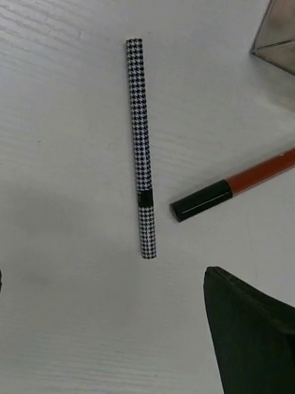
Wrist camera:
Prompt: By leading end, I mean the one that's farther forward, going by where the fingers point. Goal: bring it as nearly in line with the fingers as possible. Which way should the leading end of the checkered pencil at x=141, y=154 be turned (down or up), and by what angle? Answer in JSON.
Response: {"turn": "down", "degrees": 57}

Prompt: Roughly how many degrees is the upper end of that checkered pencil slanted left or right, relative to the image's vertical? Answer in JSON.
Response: {"direction": "left", "degrees": 4}

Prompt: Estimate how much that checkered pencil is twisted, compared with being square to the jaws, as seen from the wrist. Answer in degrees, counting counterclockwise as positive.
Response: 7

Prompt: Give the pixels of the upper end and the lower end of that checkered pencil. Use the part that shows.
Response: x=133, y=39 and x=149, y=258

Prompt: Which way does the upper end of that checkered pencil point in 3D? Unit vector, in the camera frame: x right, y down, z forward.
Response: (-0.07, -0.97, -0.22)

